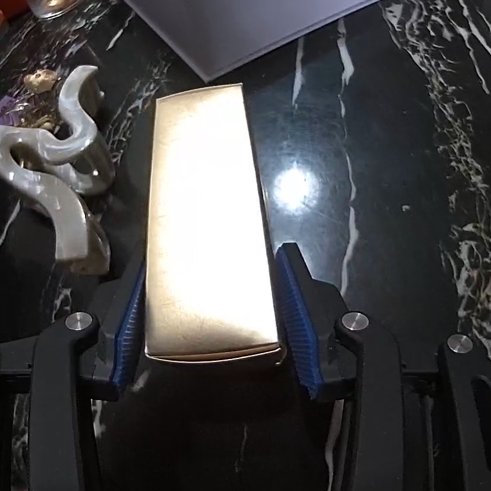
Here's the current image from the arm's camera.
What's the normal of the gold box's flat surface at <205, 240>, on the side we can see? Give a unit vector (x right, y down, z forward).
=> x=-0.14, y=-0.40, z=-0.91
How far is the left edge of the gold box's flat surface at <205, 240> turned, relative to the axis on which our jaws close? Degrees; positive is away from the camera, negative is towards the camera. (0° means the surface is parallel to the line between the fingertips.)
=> 12
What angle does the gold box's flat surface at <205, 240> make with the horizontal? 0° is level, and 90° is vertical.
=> 1 degree.
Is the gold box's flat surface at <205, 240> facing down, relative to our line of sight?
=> No.
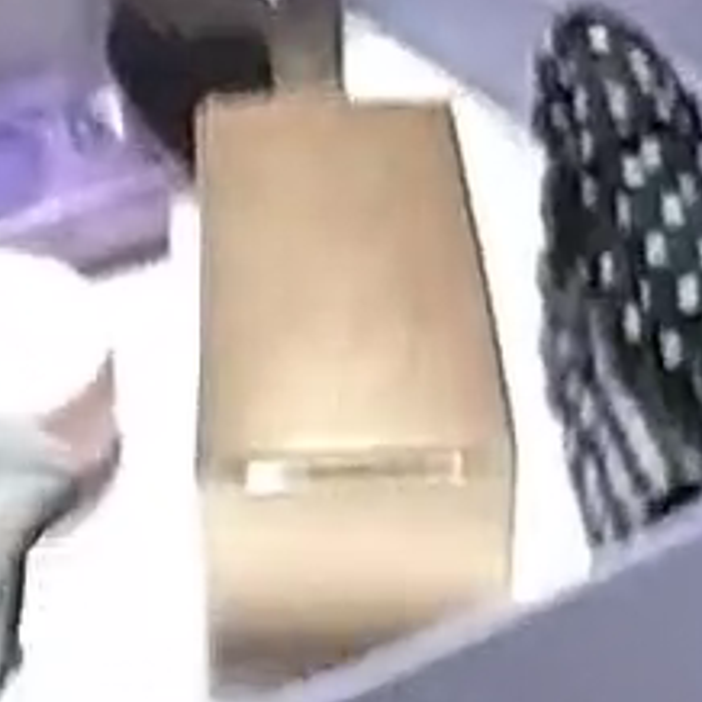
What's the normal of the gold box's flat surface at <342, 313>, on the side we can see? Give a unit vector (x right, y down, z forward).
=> x=-0.03, y=-0.80, z=-0.60
